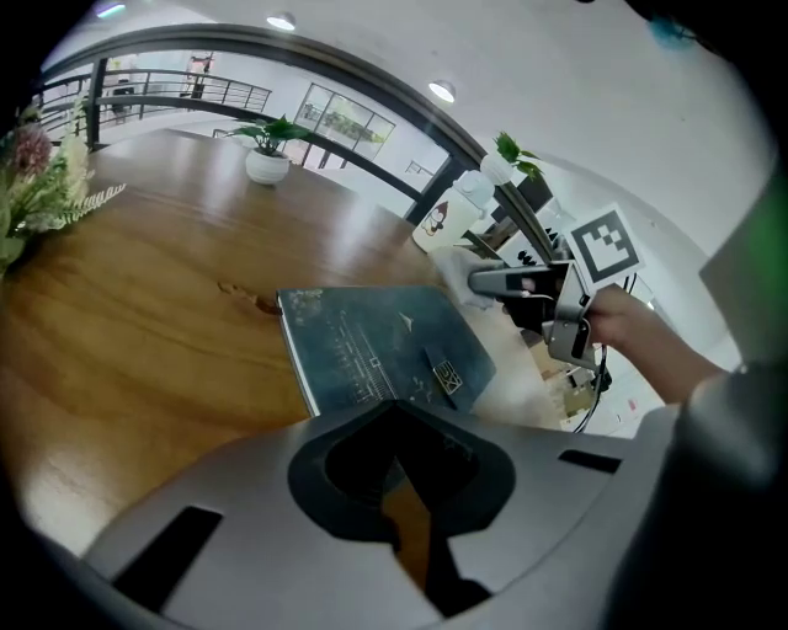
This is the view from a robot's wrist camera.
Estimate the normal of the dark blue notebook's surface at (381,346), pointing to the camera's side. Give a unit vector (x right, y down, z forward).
x=0.52, y=-0.57, z=-0.63

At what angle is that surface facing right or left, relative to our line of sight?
Right by 32°

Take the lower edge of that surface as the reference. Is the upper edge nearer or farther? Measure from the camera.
Farther

